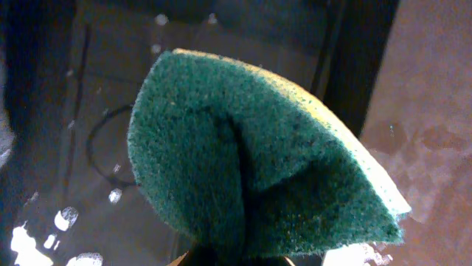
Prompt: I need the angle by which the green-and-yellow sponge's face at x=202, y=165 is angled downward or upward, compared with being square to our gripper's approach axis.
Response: 28° upward.

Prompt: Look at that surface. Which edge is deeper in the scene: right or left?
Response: The left edge.

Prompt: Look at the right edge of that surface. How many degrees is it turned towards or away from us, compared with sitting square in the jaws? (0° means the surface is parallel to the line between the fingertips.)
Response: 13° towards us.

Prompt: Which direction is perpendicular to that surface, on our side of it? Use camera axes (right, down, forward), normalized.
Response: [-0.23, -0.03, -0.97]

